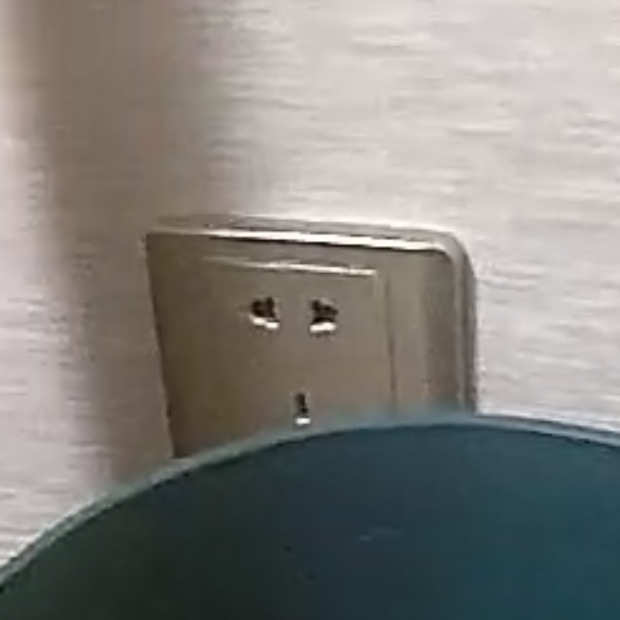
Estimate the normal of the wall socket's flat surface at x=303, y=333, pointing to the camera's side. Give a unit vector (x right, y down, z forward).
[-0.34, 0.50, -0.80]
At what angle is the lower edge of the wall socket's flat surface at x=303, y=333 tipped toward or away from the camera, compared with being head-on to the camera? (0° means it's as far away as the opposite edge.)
33° away from the camera.
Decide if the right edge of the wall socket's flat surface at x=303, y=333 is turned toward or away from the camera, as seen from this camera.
Toward the camera.
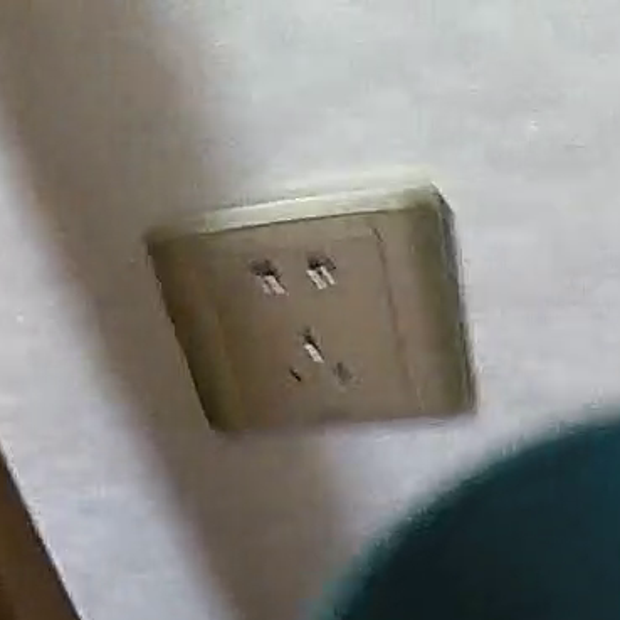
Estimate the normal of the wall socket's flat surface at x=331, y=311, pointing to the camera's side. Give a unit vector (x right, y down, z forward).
[-0.15, 0.61, -0.78]
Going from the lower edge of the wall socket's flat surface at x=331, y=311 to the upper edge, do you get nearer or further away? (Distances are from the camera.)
Nearer.
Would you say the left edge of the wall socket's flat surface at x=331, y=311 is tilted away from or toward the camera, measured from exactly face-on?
Away from the camera.
